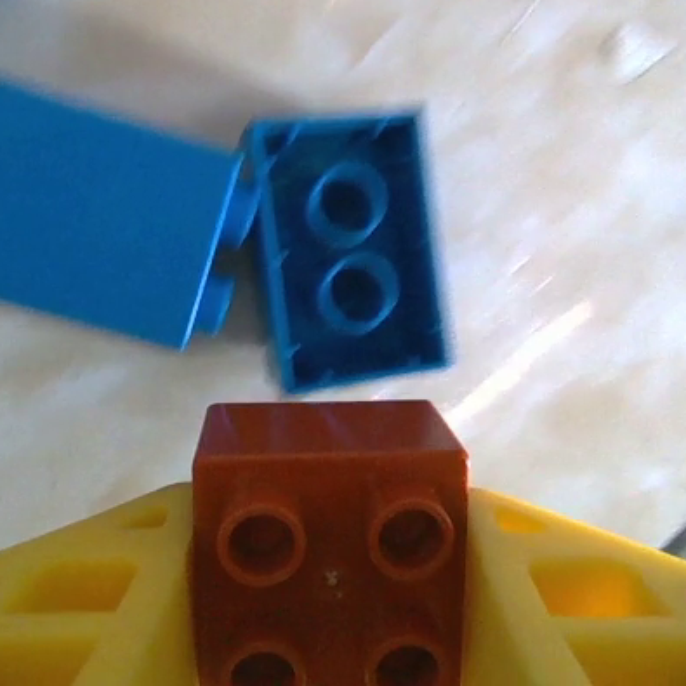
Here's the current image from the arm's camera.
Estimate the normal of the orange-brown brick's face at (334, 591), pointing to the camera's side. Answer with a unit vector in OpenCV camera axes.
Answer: (0.08, 0.15, -0.99)
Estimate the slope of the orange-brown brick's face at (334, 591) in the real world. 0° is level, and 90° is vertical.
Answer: 11 degrees
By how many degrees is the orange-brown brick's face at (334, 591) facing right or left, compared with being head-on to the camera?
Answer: 5 degrees right
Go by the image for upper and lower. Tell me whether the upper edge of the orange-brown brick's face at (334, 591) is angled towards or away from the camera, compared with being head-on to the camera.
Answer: towards
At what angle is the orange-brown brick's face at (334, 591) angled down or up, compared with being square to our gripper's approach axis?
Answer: 23 degrees up
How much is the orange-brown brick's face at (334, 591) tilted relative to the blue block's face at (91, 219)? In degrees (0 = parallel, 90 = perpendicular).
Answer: 10 degrees
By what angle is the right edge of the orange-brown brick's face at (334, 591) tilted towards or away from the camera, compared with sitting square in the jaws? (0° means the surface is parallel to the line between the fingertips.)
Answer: 4 degrees away
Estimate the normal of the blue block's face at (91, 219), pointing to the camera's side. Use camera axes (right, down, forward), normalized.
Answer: (0.25, 0.09, -0.96)
